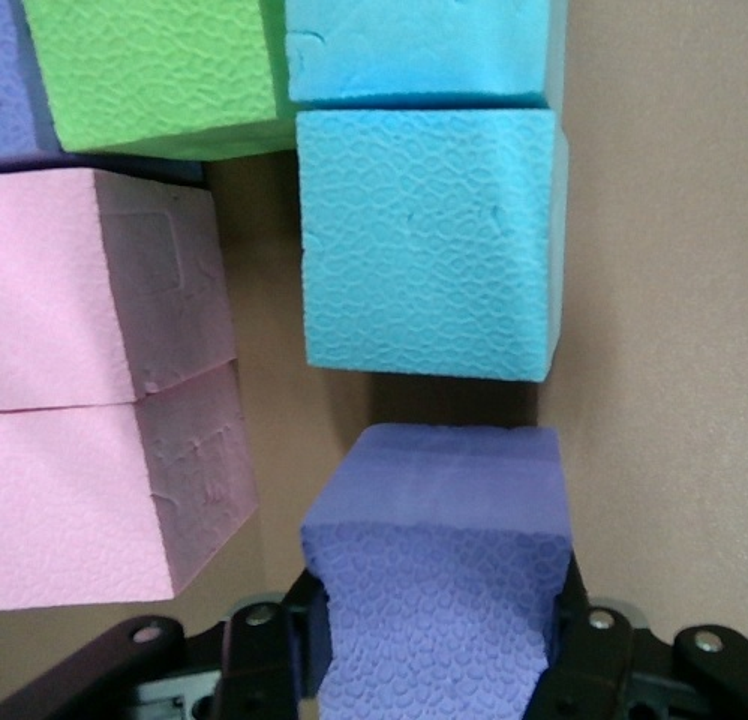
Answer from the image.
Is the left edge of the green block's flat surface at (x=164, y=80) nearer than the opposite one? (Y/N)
N
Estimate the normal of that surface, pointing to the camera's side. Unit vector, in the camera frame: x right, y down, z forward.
[-0.34, 0.24, -0.91]
